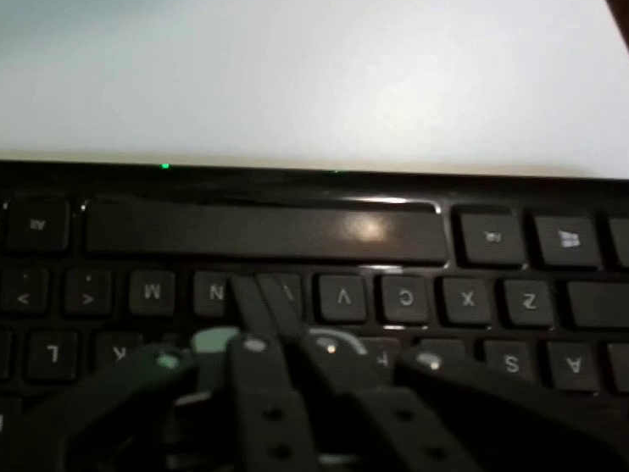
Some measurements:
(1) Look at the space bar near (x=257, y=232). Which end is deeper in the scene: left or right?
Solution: right
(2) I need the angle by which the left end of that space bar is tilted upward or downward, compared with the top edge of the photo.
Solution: up by 3 degrees
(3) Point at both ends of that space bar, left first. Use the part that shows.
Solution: (x=86, y=224) and (x=447, y=242)
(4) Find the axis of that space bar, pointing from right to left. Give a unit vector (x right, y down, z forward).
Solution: [-0.96, -0.05, -0.29]
